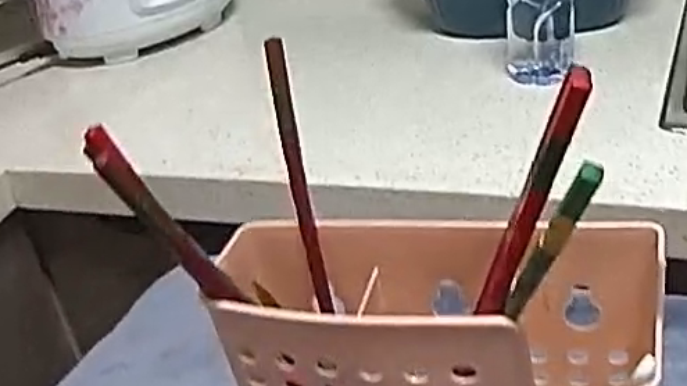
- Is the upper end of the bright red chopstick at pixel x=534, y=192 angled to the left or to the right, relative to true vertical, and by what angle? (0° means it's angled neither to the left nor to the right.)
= 21 degrees right
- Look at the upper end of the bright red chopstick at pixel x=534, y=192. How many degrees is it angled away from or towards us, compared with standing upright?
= 8 degrees towards
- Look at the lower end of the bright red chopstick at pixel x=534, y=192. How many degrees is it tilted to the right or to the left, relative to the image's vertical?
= 22 degrees left
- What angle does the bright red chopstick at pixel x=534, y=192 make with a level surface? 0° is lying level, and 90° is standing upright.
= 67 degrees
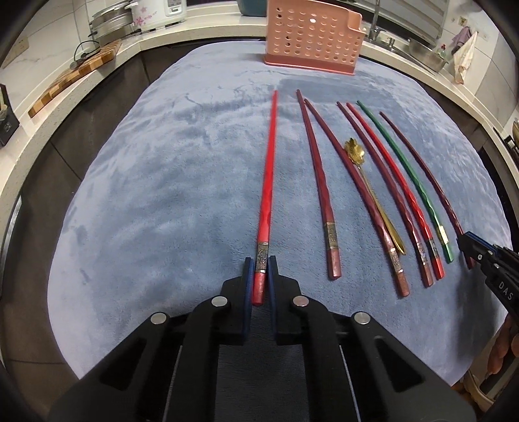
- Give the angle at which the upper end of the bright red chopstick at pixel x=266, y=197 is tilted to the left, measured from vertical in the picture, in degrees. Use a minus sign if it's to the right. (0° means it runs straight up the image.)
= -5
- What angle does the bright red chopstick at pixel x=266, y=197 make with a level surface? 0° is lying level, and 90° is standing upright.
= 1 degree
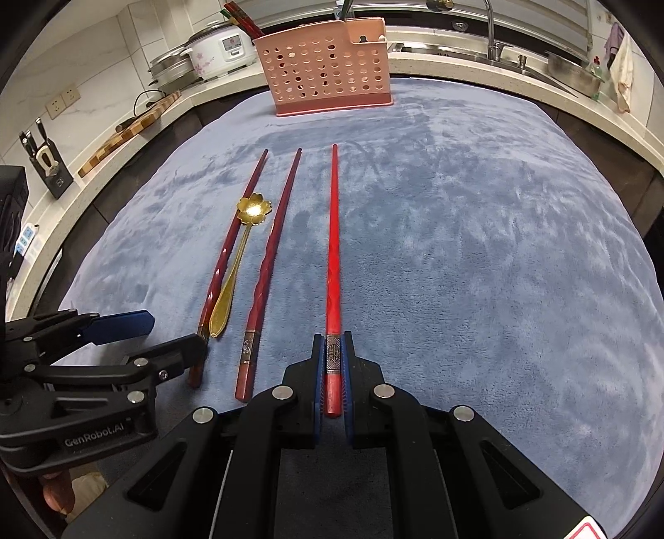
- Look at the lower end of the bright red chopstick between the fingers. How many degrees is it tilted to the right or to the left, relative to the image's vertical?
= 1 degree left
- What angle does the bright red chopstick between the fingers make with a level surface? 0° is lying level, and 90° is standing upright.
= 3 degrees
